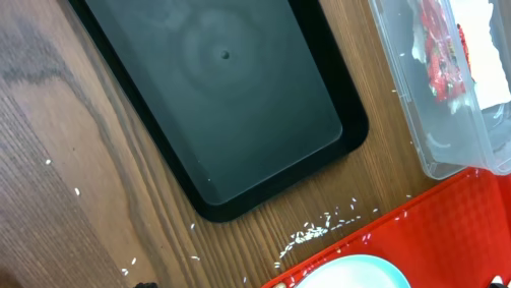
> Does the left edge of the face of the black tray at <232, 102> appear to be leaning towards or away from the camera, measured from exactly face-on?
towards
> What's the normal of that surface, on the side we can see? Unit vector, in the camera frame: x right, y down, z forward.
[0.20, -0.02, -0.98]
